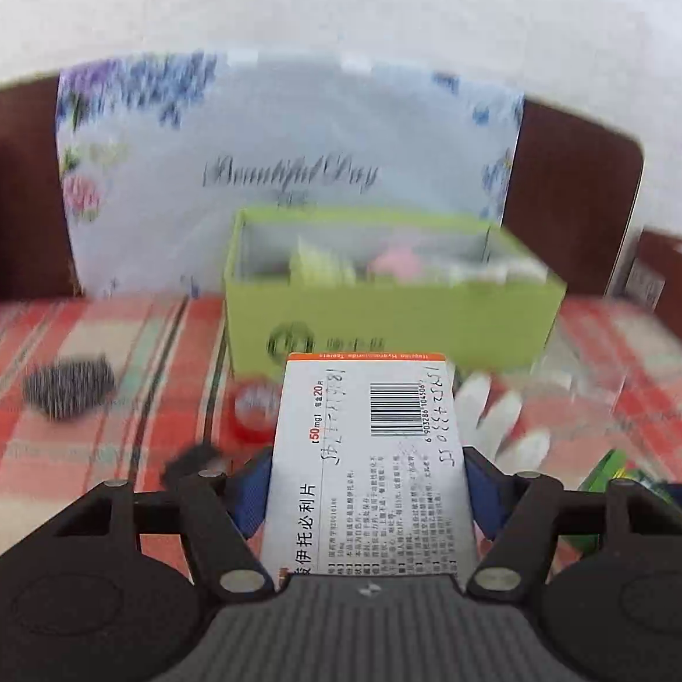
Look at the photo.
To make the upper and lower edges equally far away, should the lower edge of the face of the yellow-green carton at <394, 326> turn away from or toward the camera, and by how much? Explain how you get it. Normal (right, down, forward): (0.13, 0.60, -0.79)
Result: turn it 36 deg toward the camera
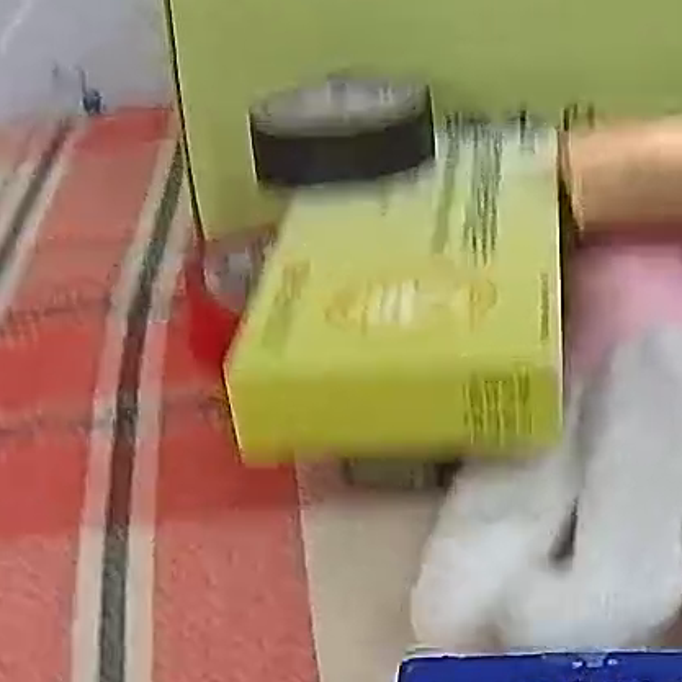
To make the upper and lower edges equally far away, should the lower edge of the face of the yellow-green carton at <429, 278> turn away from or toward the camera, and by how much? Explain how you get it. Normal (right, down, forward): (-0.11, -0.85, -0.51)
Result: turn it 61 deg away from the camera
